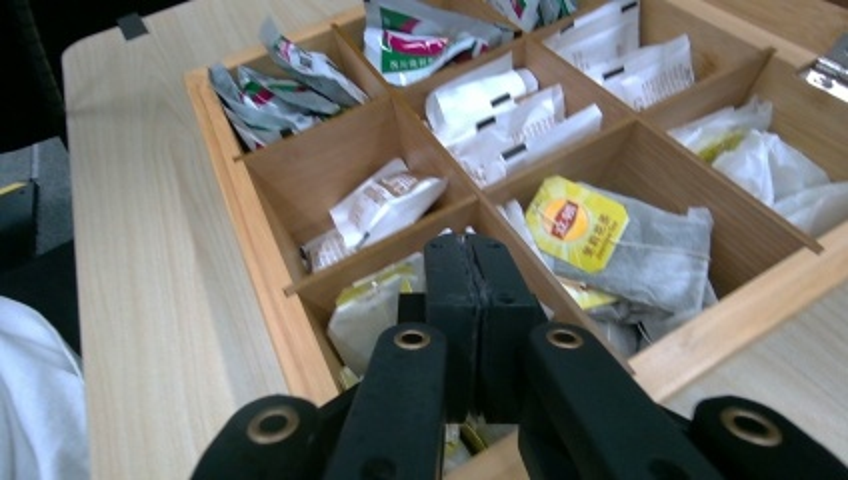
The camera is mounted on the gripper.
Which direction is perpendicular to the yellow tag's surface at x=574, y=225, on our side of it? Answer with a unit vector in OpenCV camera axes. x=-0.13, y=-0.29, z=-0.95
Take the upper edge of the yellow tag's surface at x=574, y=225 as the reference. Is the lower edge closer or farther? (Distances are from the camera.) Closer
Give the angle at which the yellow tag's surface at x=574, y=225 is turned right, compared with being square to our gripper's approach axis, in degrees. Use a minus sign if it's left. -10
